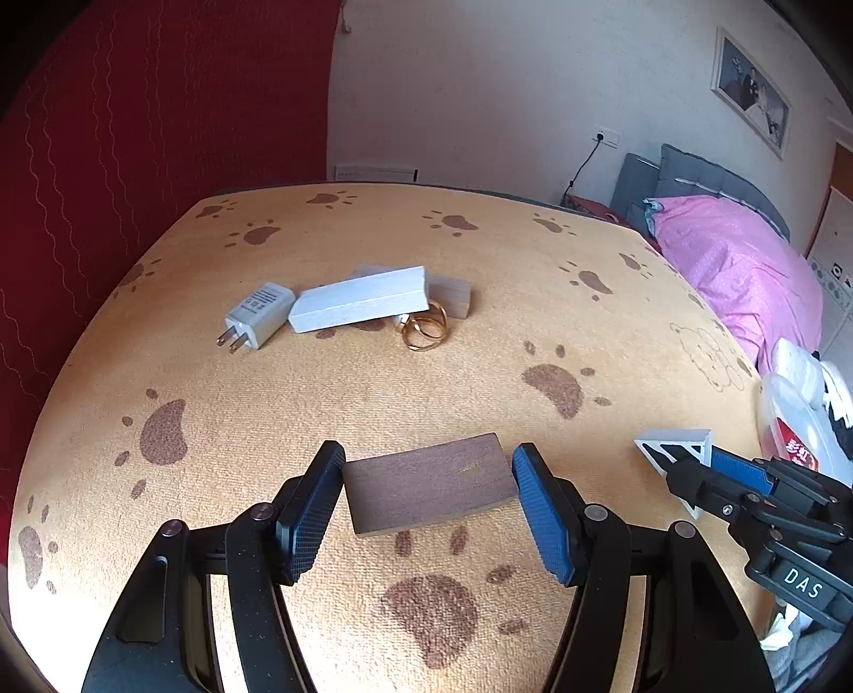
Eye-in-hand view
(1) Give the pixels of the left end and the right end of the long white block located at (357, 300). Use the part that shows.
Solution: (288, 316) and (428, 285)
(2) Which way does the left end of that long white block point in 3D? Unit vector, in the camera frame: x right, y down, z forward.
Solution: [-0.98, 0.17, 0.11]
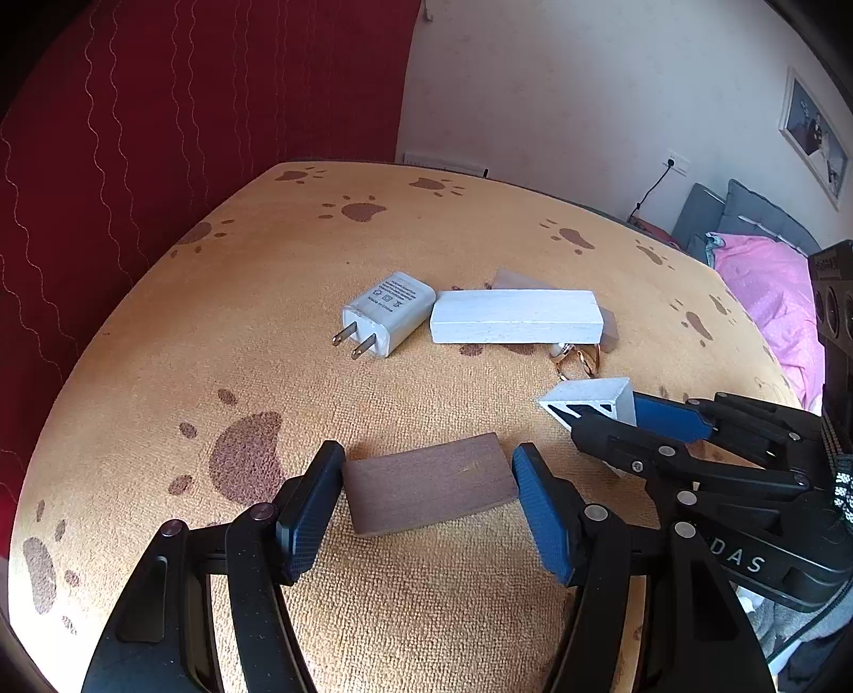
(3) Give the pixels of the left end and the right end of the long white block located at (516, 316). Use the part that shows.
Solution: (430, 320) and (602, 315)
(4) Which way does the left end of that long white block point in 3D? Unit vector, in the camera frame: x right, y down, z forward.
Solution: [-0.98, 0.04, 0.22]
